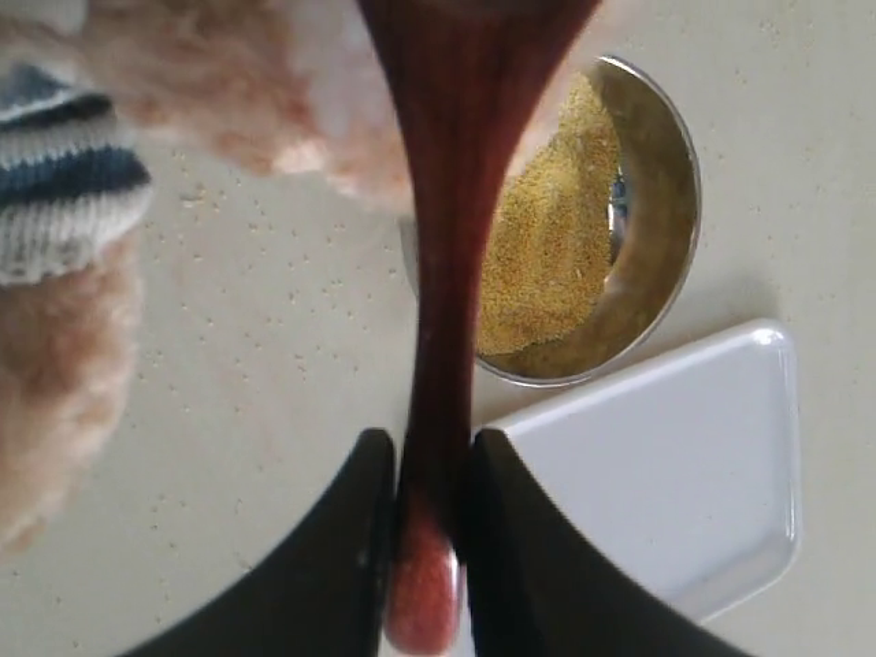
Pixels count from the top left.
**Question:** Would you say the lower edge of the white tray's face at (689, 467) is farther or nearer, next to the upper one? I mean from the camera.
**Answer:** Farther.

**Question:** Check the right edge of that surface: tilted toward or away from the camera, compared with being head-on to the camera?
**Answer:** Away.

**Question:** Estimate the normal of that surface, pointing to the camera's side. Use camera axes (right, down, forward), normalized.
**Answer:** x=0.38, y=0.25, z=-0.89

